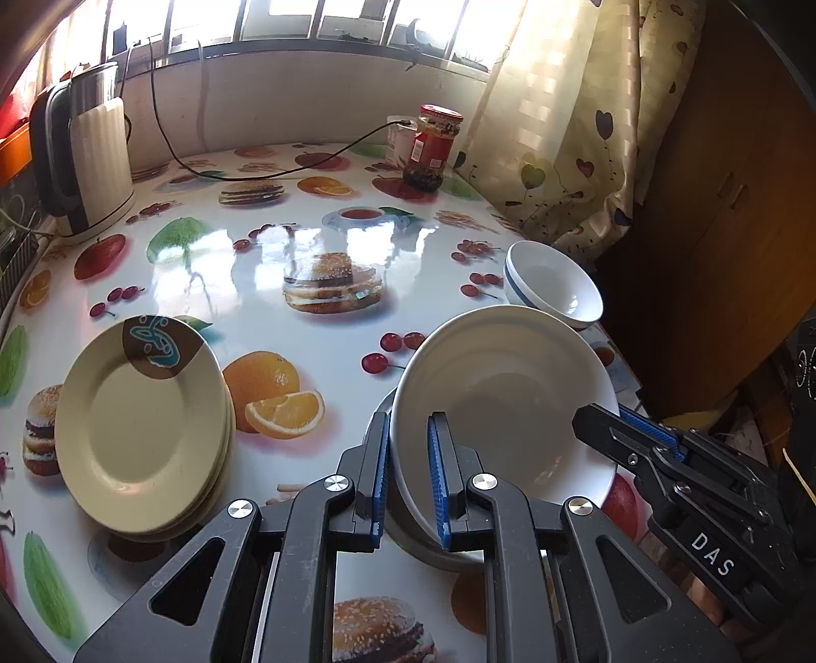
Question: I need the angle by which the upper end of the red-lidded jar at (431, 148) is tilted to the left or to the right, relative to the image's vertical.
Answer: Right by 15°

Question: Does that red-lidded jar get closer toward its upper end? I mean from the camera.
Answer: Yes

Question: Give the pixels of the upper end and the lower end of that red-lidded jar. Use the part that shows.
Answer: (442, 107) and (420, 190)

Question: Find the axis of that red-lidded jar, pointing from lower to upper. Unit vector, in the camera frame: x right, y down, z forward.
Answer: x=0.20, y=-0.64, z=-0.74

